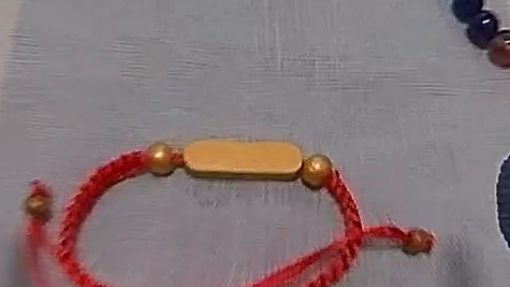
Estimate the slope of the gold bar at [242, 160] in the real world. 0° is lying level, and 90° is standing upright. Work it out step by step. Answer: Ends: left [182, 157]; right [303, 162]
Axis, right to left (right, down, forward): [-1.00, -0.04, -0.07]
Up: [0.04, -0.38, -0.92]
Result: 2 degrees
